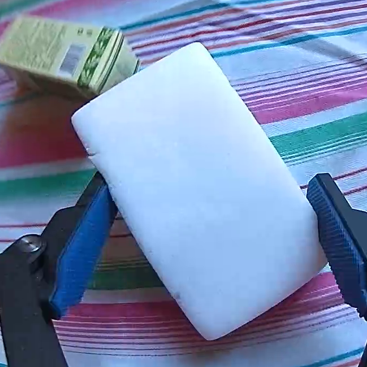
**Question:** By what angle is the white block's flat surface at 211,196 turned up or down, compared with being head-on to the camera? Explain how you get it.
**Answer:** Normal (right, down, forward): [-0.07, -0.10, -0.99]
Result: 4° up.

